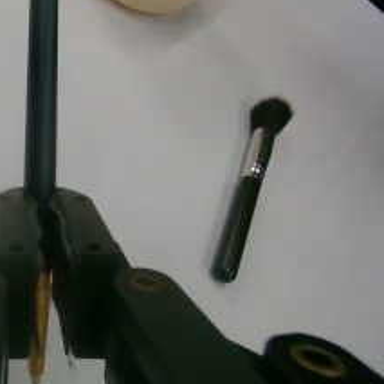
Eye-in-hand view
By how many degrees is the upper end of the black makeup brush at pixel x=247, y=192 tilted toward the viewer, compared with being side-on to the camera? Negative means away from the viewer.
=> -44
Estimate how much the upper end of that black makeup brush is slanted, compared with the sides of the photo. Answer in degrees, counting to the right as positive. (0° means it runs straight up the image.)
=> 17
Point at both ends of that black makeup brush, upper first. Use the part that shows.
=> x=276, y=98 and x=219, y=280
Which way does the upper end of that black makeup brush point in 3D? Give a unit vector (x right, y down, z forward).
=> x=0.26, y=-0.72, z=0.64
